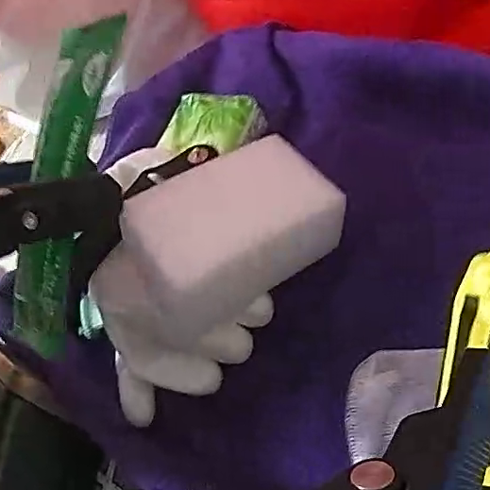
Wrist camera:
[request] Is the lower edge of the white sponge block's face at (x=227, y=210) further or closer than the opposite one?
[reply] Closer
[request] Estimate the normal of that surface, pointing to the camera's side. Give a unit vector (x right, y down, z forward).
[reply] (0.00, -0.63, -0.77)
